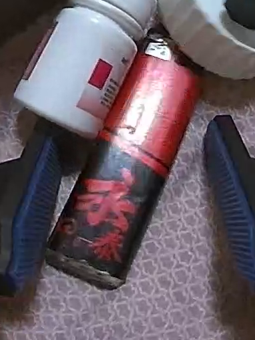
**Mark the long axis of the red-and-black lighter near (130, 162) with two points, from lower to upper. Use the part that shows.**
(78, 279) and (179, 43)

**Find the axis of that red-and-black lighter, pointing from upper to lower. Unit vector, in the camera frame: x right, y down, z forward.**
[-0.38, 0.91, -0.14]

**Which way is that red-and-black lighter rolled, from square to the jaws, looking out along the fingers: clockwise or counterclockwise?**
clockwise

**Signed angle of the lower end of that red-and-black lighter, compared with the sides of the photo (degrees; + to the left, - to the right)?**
23

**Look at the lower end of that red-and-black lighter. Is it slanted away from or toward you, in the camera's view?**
toward me

